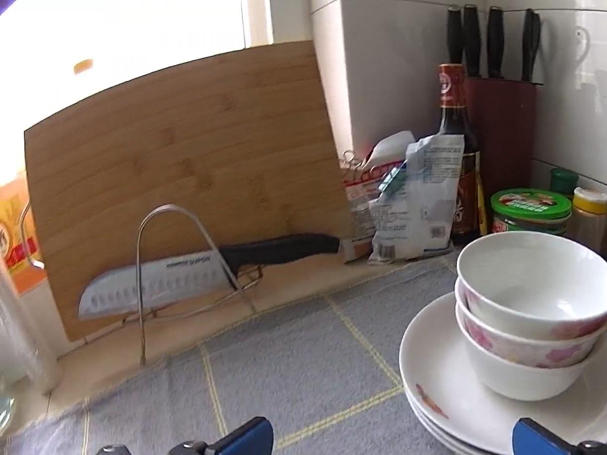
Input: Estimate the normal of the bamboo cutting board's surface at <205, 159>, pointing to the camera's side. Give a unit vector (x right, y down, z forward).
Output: [0.25, -0.02, -0.97]
